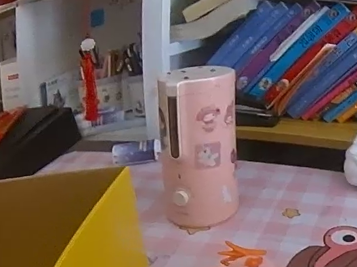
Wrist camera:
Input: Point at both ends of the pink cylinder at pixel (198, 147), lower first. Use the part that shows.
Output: (205, 227) and (197, 66)
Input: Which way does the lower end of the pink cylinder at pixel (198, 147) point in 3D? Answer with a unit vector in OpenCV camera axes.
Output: [0.09, 0.95, 0.30]
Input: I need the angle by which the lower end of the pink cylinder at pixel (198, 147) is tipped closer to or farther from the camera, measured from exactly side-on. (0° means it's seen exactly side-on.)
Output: farther by 20 degrees
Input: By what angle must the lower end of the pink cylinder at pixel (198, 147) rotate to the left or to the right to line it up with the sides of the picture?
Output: turn it left by 3 degrees
